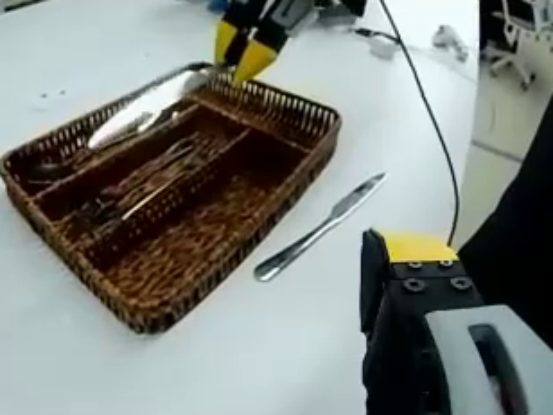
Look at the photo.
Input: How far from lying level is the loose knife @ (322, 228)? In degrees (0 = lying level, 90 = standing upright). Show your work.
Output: Ends: right (383, 171); left (256, 279)
Axis, left to right (right, down, forward): x=0.68, y=-0.45, z=0.57
Up: x=0.15, y=-0.68, z=-0.72
Result: 0°
